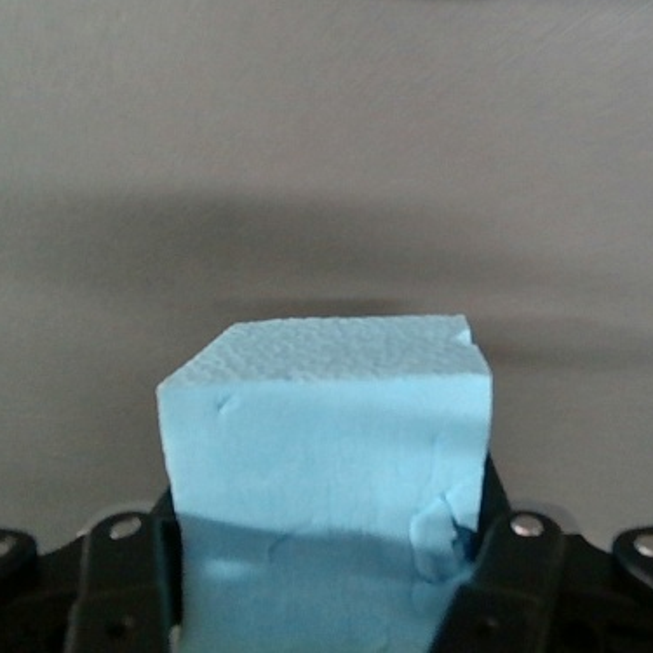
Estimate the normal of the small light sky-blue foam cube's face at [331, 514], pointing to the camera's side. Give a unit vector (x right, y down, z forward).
(-0.05, 0.25, -0.97)

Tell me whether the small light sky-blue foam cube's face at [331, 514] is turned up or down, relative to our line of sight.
down

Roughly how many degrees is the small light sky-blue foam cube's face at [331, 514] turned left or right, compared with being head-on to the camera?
2° left

